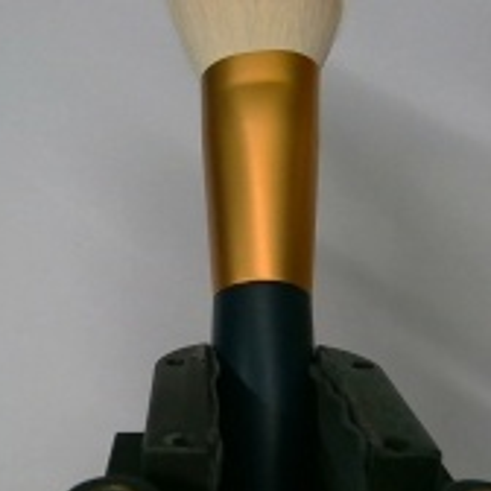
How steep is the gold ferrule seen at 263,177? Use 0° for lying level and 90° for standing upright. 20°
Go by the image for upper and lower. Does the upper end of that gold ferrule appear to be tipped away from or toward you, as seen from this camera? Away
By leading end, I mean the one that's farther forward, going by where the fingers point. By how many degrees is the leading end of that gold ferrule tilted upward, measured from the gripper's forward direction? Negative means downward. 72
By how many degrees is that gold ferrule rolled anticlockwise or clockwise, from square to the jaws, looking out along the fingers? 2° anticlockwise
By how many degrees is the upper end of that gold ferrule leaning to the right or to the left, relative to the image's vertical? 1° left
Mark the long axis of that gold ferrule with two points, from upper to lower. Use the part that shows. 259,52 and 265,292
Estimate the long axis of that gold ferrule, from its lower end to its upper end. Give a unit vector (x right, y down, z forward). [-0.03, -0.99, 0.16]
